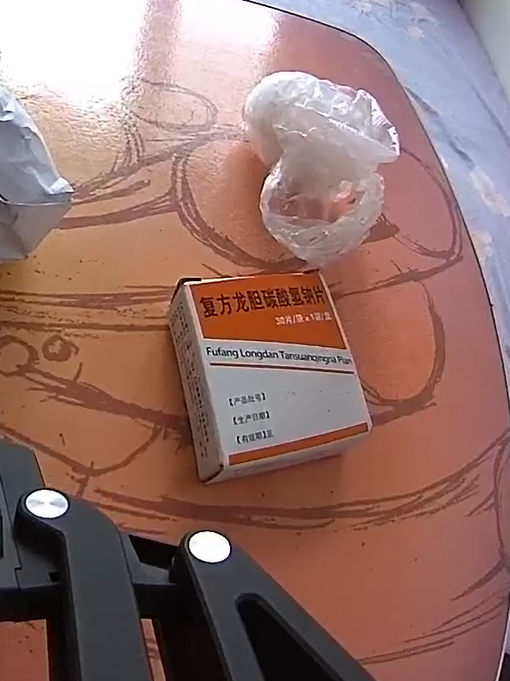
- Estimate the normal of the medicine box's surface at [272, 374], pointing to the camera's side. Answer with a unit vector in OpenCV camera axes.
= [0.41, -0.42, -0.81]
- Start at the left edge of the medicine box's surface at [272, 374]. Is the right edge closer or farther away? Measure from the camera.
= farther away
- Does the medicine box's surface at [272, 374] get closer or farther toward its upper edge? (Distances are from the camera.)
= farther
